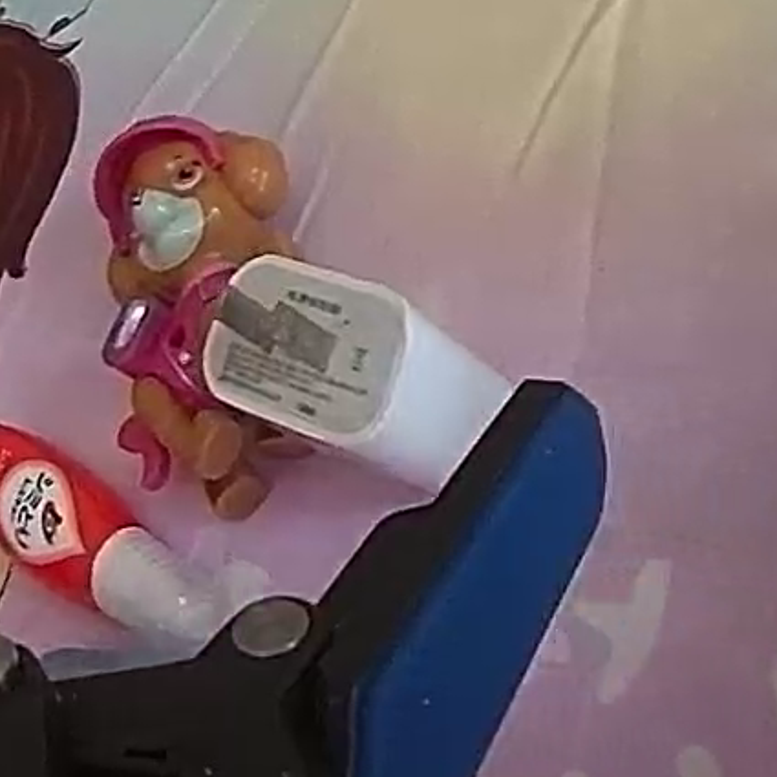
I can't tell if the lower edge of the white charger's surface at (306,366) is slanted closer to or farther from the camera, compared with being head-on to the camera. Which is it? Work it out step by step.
Normal (right, down, forward): (-0.49, -0.28, -0.83)
Result: Closer
